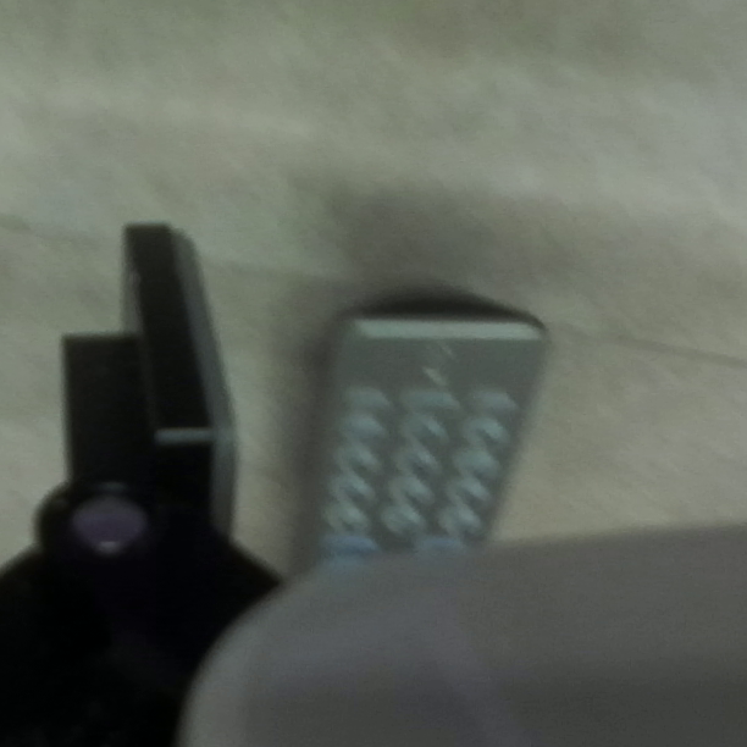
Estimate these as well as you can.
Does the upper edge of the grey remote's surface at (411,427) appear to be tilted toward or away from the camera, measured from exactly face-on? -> toward the camera
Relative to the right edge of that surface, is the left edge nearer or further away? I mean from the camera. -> nearer
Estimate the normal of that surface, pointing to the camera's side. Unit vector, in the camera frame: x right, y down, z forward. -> [0.19, 0.75, -0.63]
